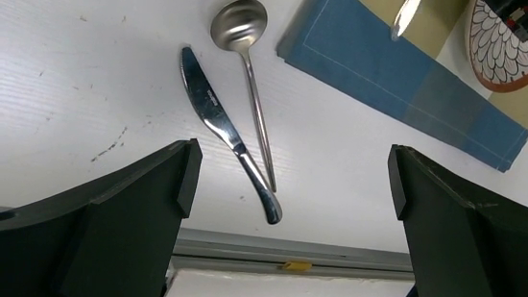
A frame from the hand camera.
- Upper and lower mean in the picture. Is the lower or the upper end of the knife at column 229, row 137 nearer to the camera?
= The upper end.
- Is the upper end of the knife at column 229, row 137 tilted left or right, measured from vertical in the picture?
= Left.
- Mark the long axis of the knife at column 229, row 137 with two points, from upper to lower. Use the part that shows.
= column 173, row 53 and column 283, row 218
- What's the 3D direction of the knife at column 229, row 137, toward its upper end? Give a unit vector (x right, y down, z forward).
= (-0.41, -0.68, -0.61)
